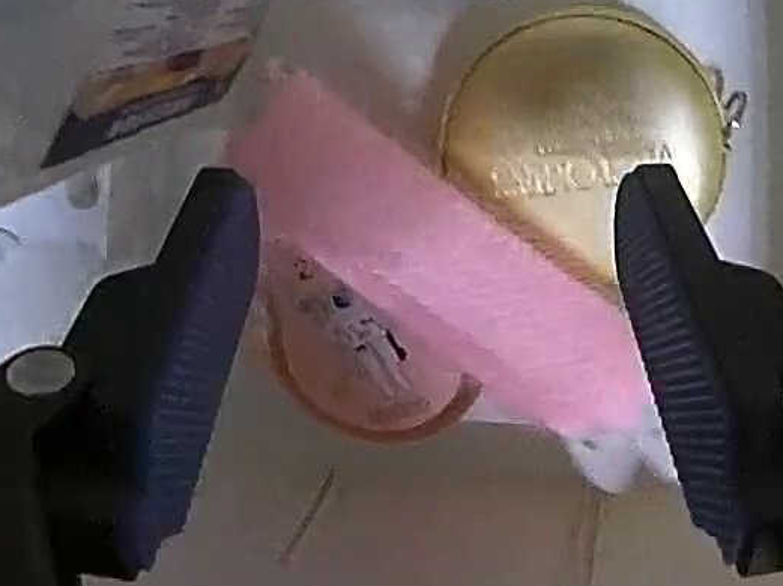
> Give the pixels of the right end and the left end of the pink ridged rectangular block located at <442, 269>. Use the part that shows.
<640, 420> and <251, 108>
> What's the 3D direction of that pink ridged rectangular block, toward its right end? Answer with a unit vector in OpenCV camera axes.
(0.77, 0.64, 0.05)
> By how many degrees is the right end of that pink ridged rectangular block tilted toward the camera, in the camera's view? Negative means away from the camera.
-5
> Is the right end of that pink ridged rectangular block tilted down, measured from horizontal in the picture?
Yes.
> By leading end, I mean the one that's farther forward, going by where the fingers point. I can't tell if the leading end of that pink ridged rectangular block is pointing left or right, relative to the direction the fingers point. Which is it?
Left.
